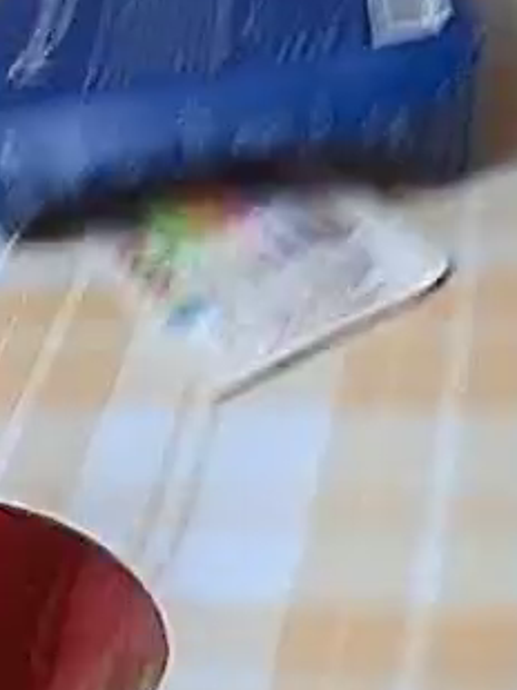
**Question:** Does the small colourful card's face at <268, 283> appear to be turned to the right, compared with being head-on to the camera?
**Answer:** Nope.

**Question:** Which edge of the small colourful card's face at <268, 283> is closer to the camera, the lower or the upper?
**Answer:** Lower.

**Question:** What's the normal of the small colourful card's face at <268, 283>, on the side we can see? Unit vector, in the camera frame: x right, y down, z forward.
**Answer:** x=-0.21, y=-0.74, z=-0.64

